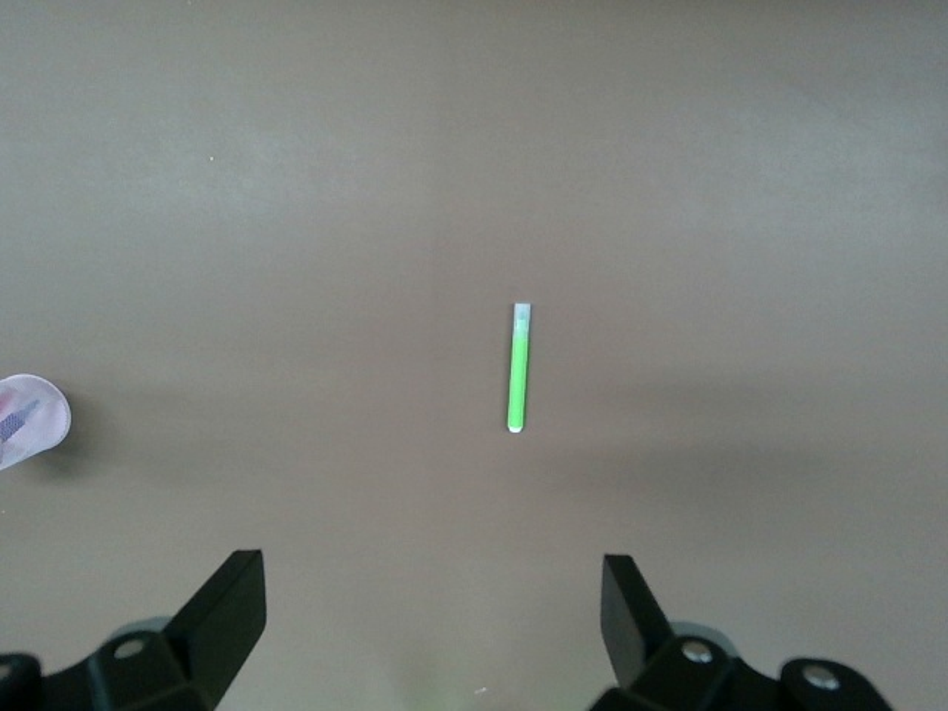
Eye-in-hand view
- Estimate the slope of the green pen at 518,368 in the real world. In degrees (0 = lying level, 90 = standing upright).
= 1 degree
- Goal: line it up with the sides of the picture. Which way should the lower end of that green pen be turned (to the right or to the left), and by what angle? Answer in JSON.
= {"turn": "right", "degrees": 4}
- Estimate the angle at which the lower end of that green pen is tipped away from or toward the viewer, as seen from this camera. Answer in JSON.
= {"direction": "away", "degrees": 11}
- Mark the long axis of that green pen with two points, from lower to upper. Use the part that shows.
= 514,433 and 522,304
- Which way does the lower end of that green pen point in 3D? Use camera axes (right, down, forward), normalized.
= (-0.05, 0.98, 0.17)
